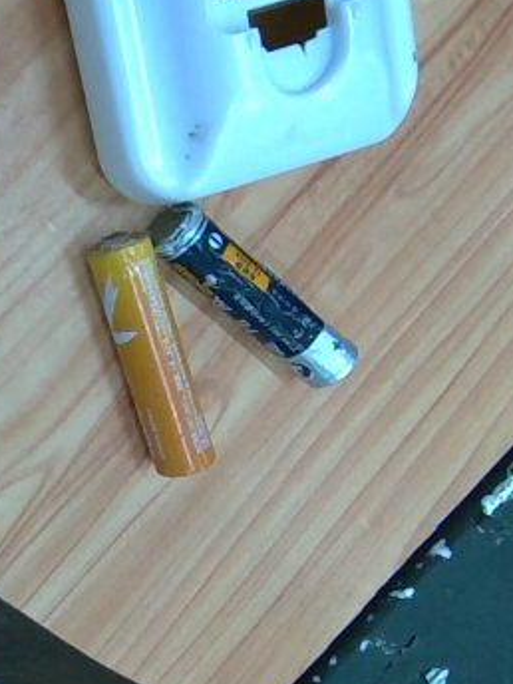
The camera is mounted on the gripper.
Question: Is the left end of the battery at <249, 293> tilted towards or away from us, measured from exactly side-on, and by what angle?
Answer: Towards by 30°

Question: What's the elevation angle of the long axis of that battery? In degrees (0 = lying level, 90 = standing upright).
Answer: 2°

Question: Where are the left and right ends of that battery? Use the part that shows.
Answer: <160, 213> and <344, 378>

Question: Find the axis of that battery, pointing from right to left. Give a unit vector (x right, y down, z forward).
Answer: x=-0.60, y=-0.59, z=-0.53

